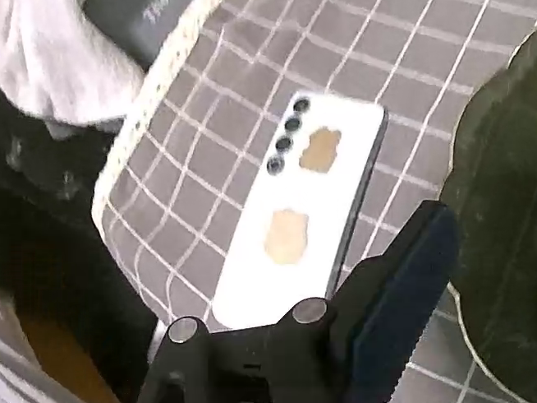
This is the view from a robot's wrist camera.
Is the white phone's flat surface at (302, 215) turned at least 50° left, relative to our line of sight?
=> No.
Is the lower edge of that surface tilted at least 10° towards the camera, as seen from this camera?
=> Yes.
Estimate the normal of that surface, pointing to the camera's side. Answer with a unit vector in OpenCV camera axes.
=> (-0.48, -0.39, -0.78)
